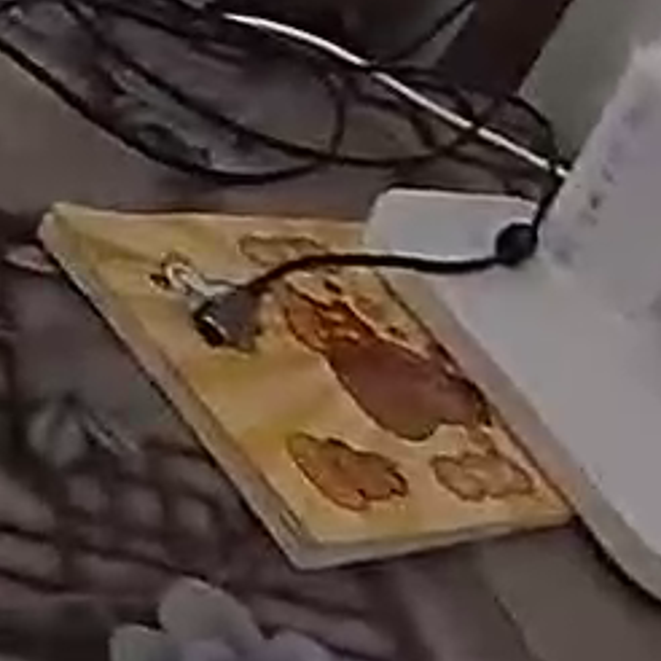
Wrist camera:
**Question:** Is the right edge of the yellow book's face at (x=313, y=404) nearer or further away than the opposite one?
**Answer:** further away

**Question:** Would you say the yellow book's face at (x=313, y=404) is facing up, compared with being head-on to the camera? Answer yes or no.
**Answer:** yes

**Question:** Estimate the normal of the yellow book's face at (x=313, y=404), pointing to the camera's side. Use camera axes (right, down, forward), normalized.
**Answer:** [0.45, -0.78, -0.43]

